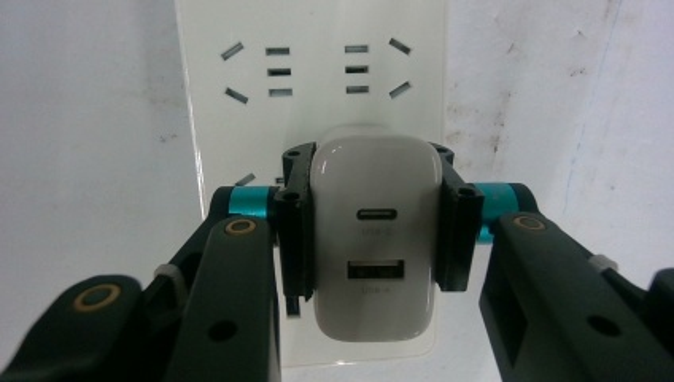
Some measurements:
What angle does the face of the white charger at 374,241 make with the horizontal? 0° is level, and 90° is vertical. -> 5°
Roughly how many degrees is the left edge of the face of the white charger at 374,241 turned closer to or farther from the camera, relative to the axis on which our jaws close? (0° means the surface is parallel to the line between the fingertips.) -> Farther from the camera by 1°
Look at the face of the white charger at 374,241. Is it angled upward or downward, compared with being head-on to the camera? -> Downward
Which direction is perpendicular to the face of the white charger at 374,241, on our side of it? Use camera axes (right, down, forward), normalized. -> x=-0.02, y=0.23, z=-0.97
